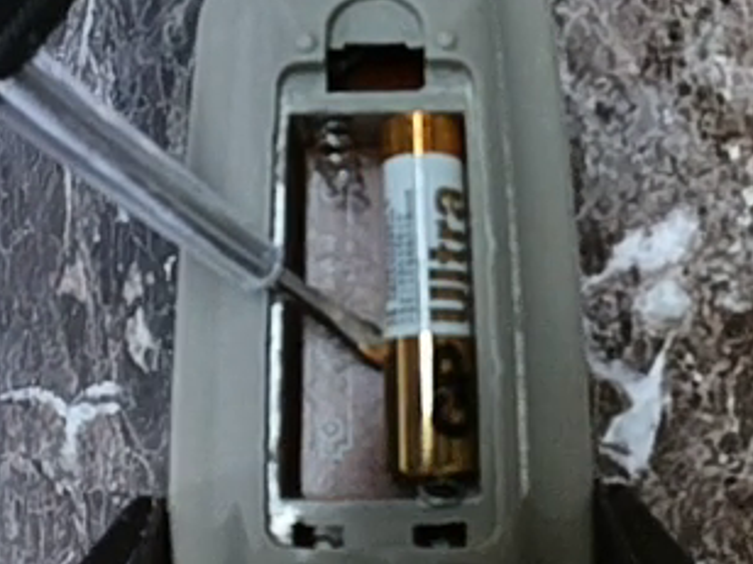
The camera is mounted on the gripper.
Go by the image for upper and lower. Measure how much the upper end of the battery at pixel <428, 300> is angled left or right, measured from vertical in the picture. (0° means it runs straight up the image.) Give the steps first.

Ends: upper <423, 114>; lower <431, 487>
Result: Left by 1 degree.

